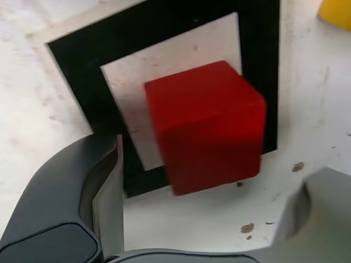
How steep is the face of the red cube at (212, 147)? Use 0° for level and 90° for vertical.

5°.

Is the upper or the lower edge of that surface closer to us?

Upper.

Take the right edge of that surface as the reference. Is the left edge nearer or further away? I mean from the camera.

Nearer.

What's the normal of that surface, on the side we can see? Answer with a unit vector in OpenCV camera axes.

x=0.22, y=0.51, z=-0.83

